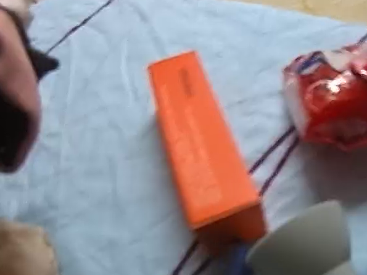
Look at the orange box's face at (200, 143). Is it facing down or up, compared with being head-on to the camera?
up
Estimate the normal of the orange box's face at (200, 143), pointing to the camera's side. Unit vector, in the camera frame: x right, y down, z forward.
[-0.27, -0.66, -0.70]
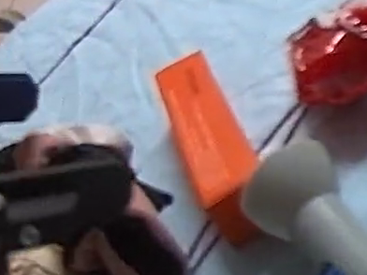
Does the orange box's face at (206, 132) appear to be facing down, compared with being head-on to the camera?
no
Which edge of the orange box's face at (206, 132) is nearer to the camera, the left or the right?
right
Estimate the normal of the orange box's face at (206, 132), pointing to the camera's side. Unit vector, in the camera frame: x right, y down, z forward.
[-0.44, -0.69, -0.57]
